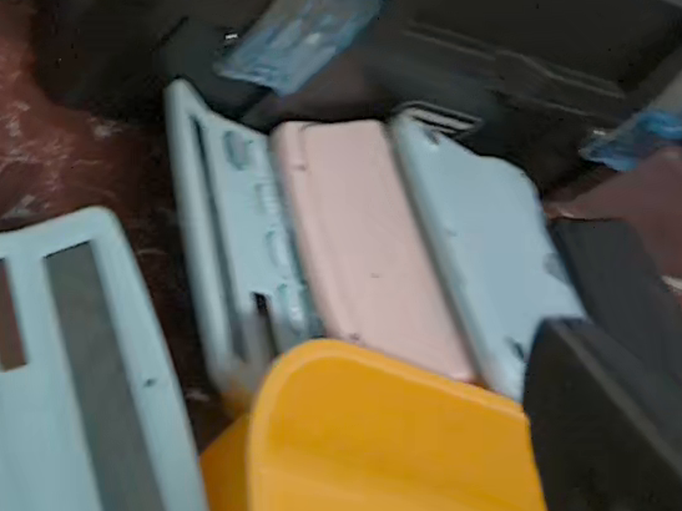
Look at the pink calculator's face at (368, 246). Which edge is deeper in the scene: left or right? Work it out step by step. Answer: Normal (right, down, forward): [0.31, -0.40, -0.86]
Result: The right edge
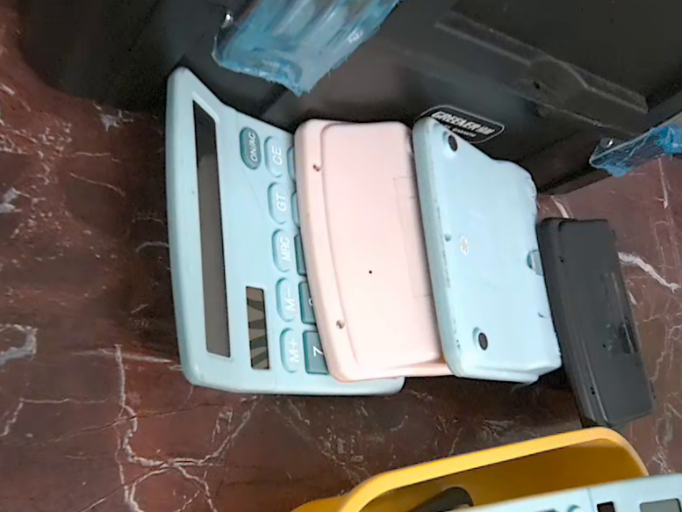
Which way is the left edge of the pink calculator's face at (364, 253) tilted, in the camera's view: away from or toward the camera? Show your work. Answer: Normal (right, down, forward): [0.25, -0.30, -0.92]
Result: Toward the camera
